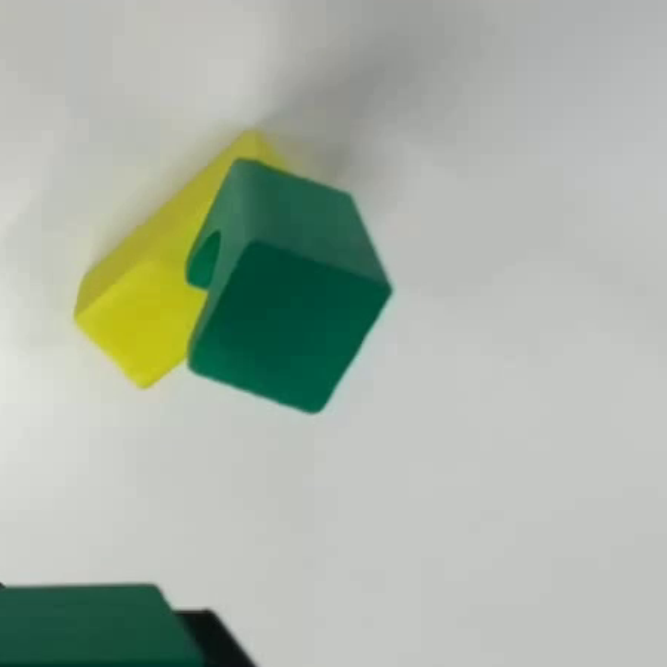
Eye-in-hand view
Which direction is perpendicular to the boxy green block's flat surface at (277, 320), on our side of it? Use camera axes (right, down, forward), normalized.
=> (0.12, 0.36, -0.93)
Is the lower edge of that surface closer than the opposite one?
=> No
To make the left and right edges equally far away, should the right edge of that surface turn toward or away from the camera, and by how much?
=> Turn it toward the camera by 5 degrees
